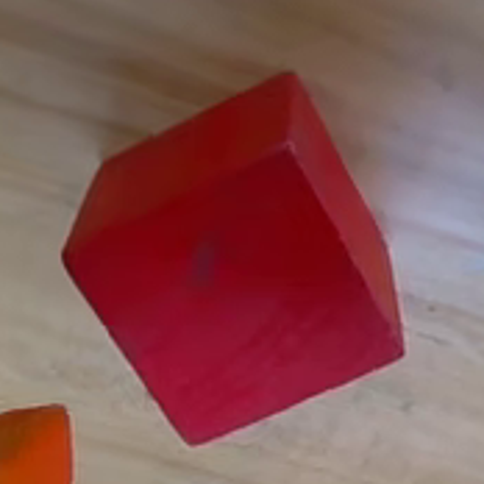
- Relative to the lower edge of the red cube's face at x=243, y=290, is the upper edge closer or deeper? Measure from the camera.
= Closer.
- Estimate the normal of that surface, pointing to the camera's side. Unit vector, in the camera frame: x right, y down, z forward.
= (-0.06, 0.38, -0.92)
